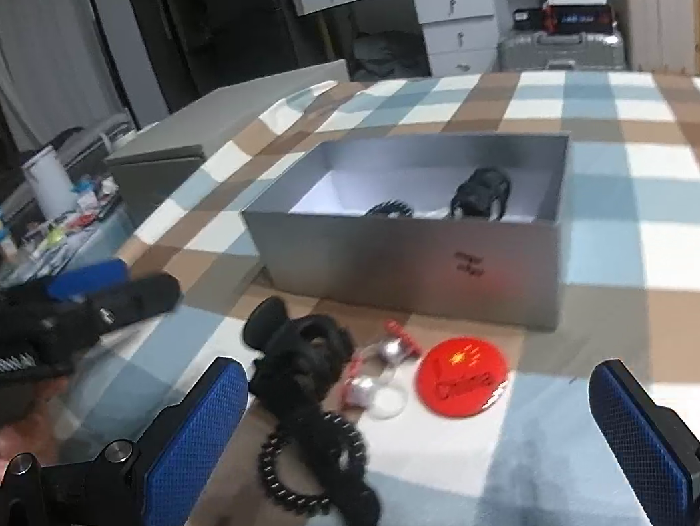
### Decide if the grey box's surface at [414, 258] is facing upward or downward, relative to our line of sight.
Down.

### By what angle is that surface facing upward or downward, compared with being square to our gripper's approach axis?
Down by 25°.

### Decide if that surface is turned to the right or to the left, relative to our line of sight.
Left.

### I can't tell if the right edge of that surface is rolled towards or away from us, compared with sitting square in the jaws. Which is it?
Towards.

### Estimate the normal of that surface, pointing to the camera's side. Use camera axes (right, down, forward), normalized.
x=-0.47, y=0.63, z=-0.62

